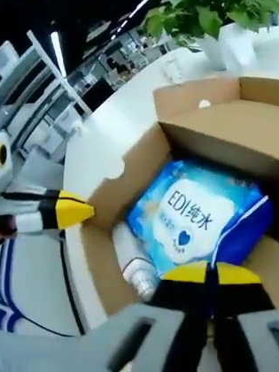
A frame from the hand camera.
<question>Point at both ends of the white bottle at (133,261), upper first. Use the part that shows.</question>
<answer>(117,223) and (153,297)</answer>
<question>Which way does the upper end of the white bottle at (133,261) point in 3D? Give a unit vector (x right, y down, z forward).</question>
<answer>[-0.31, -0.46, 0.83]</answer>
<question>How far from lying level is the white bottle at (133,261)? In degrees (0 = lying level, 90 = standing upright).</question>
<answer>1 degree</answer>
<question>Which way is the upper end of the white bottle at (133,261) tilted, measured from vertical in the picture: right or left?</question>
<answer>Left</answer>
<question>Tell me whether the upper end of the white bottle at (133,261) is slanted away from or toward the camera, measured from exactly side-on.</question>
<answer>Away</answer>
